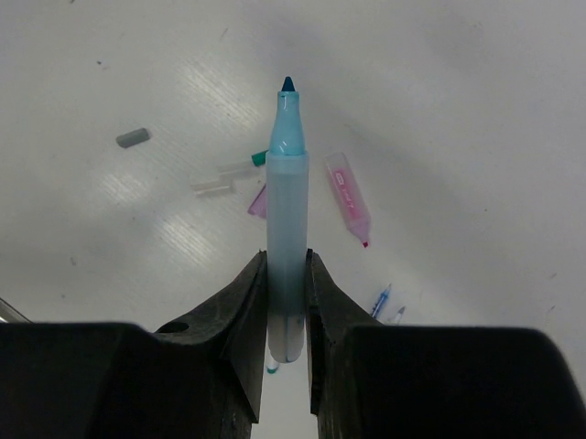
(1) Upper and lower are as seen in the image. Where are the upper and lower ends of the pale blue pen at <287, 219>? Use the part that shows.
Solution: <287, 77> and <287, 362>
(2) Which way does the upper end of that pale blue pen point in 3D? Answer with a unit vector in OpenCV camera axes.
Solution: (0.01, -0.96, -0.27)
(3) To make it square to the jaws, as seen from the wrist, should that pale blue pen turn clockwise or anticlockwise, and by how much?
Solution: Turn it anticlockwise by 1°
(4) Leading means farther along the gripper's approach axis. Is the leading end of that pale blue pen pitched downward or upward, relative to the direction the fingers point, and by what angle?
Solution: Upward by 55°
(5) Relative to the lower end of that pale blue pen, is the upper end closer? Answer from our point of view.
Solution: Yep
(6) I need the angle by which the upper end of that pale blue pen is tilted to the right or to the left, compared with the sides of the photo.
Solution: 0°
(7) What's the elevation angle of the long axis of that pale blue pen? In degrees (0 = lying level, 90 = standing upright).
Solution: 13°
